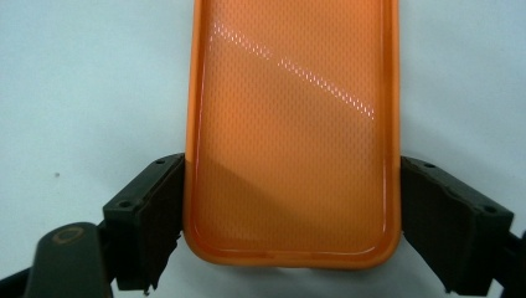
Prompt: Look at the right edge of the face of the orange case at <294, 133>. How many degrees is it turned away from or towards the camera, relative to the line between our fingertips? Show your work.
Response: Normal (right, down, forward): x=-0.03, y=-0.13, z=-0.99
Line between the fingertips: x=1.00, y=0.01, z=0.01
Result: 2° towards

